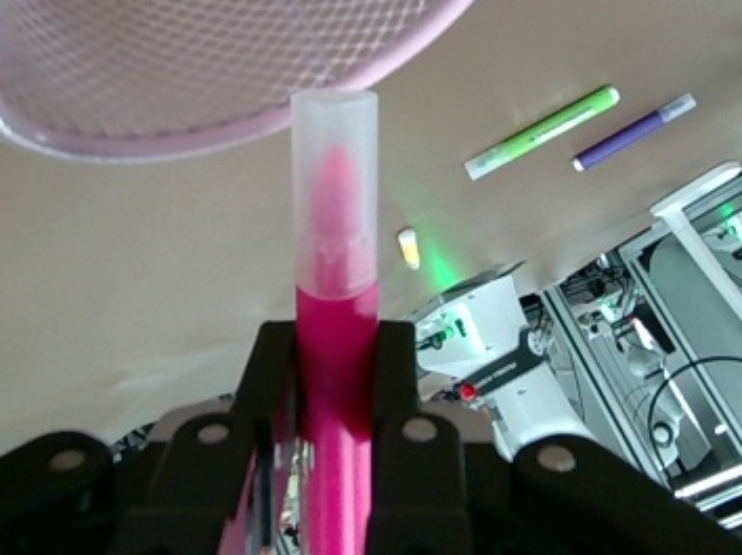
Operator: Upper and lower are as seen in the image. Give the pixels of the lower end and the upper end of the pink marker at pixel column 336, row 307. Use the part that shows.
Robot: column 334, row 554 and column 338, row 92
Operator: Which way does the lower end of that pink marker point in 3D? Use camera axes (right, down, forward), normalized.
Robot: x=-0.01, y=0.94, z=0.34
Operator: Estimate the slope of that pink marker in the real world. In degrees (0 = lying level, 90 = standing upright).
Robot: 50 degrees
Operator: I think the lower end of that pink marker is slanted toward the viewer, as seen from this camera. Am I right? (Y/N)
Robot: N
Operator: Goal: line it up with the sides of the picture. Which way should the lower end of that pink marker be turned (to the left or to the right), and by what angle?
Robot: 0 degrees
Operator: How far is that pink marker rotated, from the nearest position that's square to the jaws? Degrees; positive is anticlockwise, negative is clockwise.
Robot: -2
